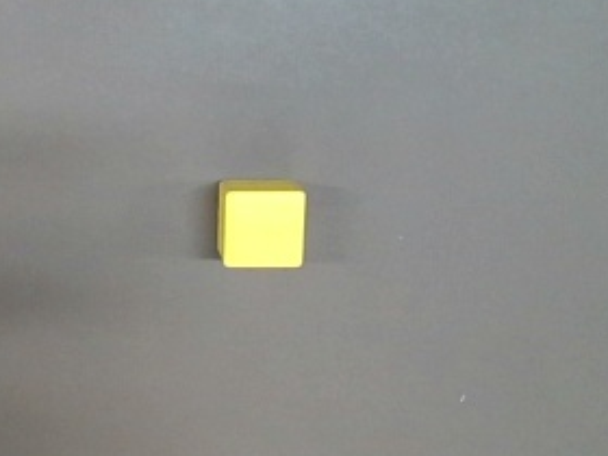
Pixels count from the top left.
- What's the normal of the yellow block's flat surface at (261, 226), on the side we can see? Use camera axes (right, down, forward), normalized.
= x=0.16, y=0.19, z=-0.97
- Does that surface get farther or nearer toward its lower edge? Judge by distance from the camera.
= Farther
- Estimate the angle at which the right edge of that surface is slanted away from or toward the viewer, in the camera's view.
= Away from the viewer by 7°
